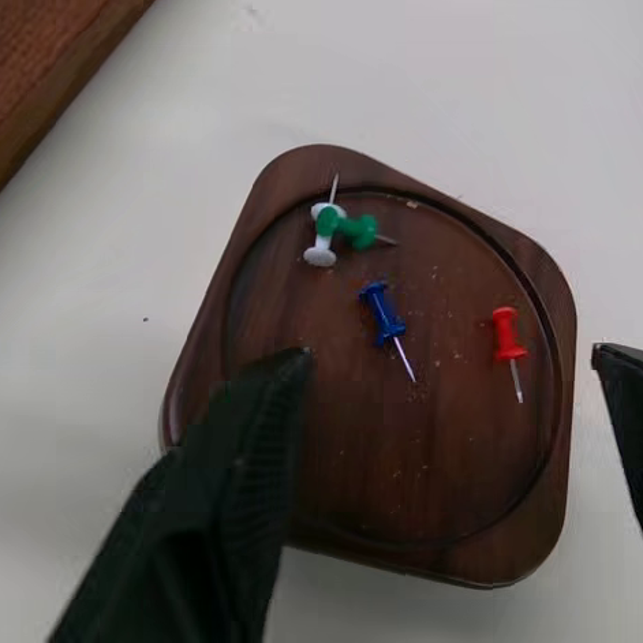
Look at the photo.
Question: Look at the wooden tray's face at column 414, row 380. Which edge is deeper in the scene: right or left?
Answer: The right edge

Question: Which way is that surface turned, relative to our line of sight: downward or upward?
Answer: Upward

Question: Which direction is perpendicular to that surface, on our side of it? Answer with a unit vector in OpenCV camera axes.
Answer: [0.34, -0.35, -0.87]

